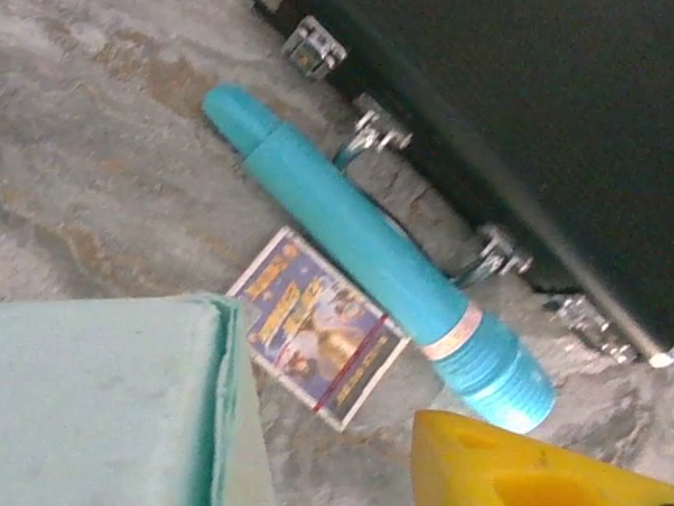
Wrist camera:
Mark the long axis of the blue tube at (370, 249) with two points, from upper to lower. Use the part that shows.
(211, 90) and (541, 420)
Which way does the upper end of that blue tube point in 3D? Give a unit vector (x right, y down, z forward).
x=-0.70, y=-0.70, z=-0.14
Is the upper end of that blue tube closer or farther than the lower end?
Closer.
